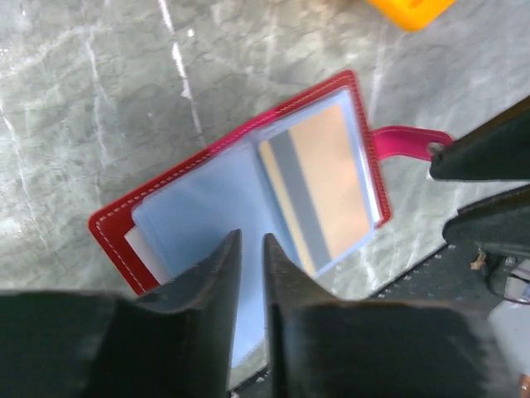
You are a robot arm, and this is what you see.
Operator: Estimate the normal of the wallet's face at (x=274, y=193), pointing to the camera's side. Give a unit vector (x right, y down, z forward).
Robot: [0.52, 0.17, -0.84]
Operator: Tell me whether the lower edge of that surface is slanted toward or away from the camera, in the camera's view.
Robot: Away from the camera.
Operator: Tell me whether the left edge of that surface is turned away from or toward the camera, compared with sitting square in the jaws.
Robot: Toward the camera.
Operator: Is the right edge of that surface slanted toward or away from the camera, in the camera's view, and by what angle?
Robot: Away from the camera by 33°.
